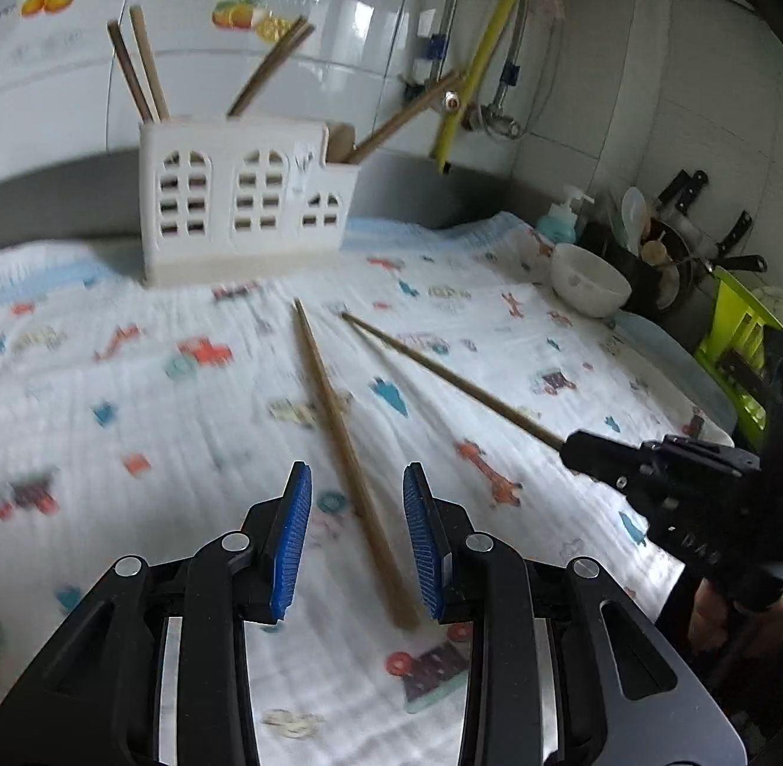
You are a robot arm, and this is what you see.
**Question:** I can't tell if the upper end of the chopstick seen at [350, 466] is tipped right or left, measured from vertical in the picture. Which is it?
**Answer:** left

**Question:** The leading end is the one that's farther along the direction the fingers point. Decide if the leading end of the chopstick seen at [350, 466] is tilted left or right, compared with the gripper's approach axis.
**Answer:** left

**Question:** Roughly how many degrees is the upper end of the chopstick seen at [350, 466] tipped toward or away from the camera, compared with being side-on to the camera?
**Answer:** 37° away

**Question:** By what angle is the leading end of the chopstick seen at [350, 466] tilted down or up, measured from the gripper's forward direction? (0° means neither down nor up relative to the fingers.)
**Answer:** 31° up

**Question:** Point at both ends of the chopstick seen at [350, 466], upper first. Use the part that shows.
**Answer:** [295, 299] and [410, 629]

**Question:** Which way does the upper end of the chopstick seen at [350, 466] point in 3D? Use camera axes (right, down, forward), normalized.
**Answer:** x=-0.35, y=-0.70, z=0.62

